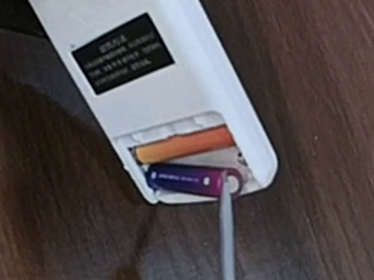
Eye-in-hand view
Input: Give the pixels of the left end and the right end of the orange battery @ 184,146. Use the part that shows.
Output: 136,157 and 232,135
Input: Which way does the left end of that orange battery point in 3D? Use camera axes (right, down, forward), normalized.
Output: [-0.77, 0.18, 0.62]
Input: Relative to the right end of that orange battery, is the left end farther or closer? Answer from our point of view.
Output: Farther
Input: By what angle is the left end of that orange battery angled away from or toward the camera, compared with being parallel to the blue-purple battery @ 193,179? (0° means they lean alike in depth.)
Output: 0 degrees
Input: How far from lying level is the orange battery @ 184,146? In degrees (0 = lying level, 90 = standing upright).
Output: 51 degrees
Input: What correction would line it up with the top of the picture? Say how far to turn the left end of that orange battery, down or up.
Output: Turn it up by 13 degrees
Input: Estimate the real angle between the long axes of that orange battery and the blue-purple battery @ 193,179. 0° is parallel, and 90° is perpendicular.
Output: 10 degrees
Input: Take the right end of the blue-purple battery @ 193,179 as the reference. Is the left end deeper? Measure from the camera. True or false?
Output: True
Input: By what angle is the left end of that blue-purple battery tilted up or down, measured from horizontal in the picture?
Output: Up by 3 degrees
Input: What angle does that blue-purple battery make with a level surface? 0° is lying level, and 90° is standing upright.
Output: 47 degrees
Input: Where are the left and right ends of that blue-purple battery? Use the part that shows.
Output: 145,177 and 241,182
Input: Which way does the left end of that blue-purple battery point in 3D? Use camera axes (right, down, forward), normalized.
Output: [-0.78, 0.00, 0.63]
